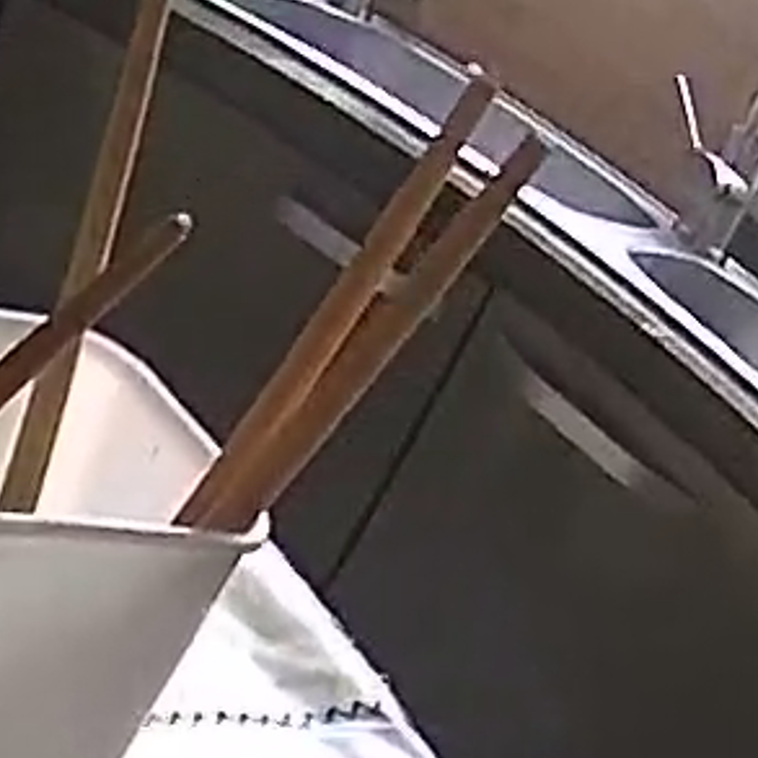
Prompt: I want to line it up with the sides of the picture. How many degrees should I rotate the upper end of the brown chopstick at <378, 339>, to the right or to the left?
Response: turn it left by 40°

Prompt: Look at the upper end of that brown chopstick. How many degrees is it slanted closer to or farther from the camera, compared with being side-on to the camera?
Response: closer by 7°

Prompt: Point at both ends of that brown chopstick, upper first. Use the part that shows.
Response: <544, 137> and <205, 543>

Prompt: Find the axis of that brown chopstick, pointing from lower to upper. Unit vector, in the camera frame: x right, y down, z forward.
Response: x=0.66, y=-0.74, z=-0.14

